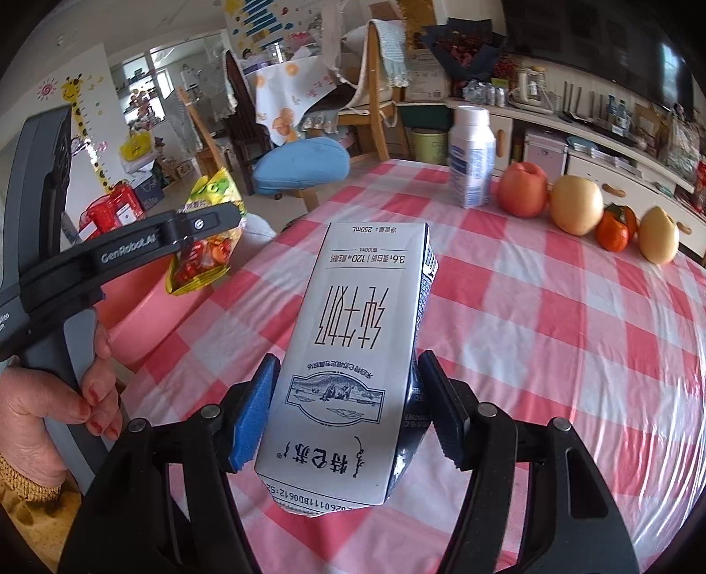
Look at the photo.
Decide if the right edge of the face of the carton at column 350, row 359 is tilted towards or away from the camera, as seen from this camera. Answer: Towards
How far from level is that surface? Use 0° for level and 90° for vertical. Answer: 10 degrees
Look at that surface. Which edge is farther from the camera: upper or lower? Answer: Upper
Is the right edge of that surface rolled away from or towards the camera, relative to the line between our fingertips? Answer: Towards
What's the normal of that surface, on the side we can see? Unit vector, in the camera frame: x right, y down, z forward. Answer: x=-0.24, y=-0.55, z=-0.80
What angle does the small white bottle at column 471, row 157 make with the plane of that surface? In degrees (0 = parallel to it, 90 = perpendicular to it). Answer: 76 degrees
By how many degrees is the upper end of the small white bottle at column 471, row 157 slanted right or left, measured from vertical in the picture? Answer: 1 degree right
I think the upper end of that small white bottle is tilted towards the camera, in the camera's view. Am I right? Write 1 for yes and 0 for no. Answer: 1
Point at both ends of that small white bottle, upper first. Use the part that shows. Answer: column 471, row 105 and column 469, row 208
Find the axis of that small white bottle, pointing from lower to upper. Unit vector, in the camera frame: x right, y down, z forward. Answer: x=-0.14, y=-0.73, z=-0.66
